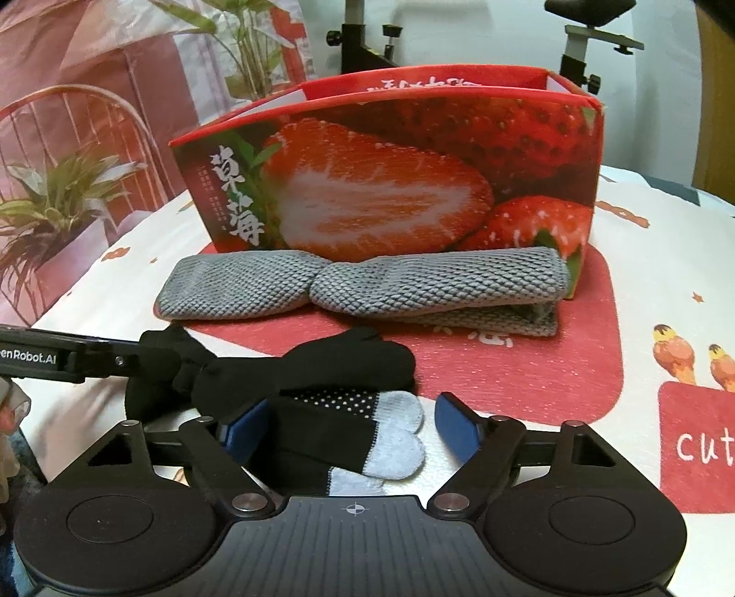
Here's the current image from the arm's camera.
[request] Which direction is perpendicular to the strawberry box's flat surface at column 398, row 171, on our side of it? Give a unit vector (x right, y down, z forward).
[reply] (-0.37, 0.66, -0.66)
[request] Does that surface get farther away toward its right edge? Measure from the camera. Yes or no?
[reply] no
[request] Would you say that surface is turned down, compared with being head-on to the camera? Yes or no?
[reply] yes
